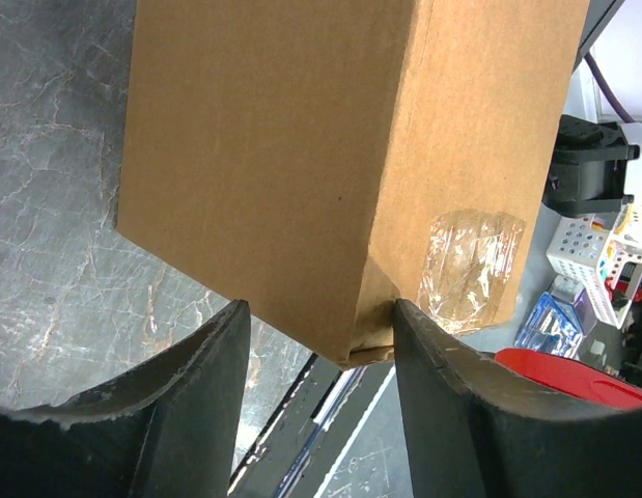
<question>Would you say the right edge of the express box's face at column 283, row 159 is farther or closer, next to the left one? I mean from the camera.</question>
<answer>Closer.</answer>
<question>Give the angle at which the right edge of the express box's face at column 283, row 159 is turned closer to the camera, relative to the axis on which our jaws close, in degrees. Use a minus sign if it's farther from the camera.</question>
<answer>43</answer>
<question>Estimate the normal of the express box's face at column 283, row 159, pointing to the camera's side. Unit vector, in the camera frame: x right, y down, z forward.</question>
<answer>(-0.69, 0.04, -0.72)</answer>
